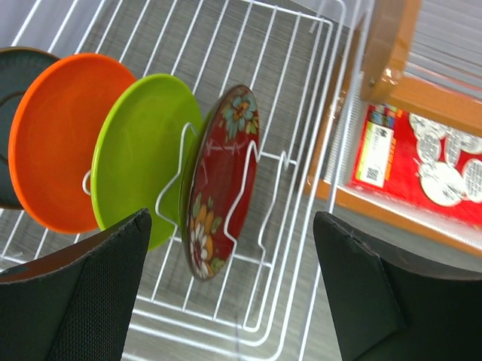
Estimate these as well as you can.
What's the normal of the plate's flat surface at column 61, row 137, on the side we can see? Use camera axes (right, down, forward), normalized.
x=0.90, y=0.09, z=-0.42
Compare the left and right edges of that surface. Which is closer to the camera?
left
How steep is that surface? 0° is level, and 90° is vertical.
64 degrees
